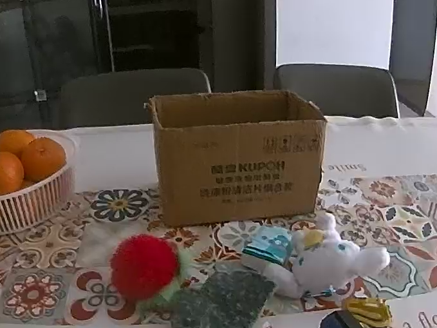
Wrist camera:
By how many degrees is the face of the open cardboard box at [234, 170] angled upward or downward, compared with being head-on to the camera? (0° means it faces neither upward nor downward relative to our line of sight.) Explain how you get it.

Normal (right, down, forward): (0.18, 0.47, -0.86)
Result: 30 degrees downward.

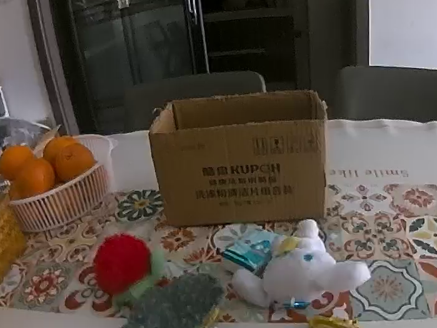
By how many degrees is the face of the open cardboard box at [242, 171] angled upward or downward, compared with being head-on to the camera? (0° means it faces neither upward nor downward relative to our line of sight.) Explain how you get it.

Normal (right, down, forward): (-0.12, 0.46, -0.88)
Result: 29 degrees downward.

